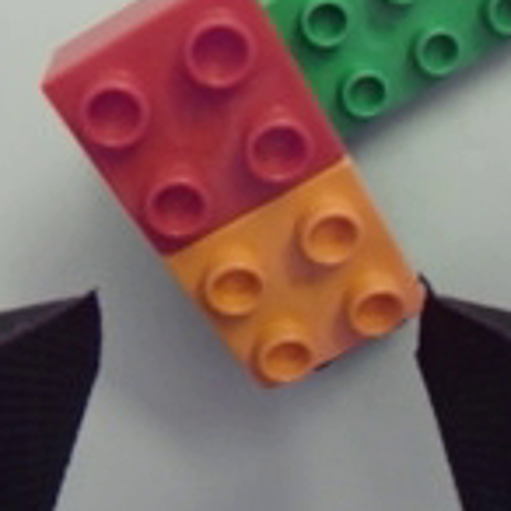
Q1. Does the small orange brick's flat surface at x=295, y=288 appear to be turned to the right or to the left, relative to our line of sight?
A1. Right.

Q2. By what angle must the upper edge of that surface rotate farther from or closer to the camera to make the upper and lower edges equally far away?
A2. Turn it farther from the camera by 28°.

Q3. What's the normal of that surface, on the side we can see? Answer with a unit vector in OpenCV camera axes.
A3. x=0.13, y=0.42, z=-0.90

